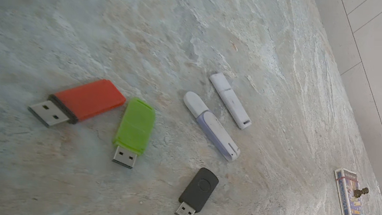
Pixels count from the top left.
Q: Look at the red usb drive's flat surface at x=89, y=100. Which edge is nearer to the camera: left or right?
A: The left edge
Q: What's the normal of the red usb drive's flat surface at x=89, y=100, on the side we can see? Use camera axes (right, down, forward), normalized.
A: x=0.64, y=-0.31, z=-0.70
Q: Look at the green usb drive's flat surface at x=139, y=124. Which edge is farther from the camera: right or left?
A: The right edge
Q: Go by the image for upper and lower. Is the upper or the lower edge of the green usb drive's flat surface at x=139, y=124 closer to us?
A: The lower edge
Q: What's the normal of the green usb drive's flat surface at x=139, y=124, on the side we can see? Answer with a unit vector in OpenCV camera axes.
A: x=0.51, y=-0.46, z=-0.73
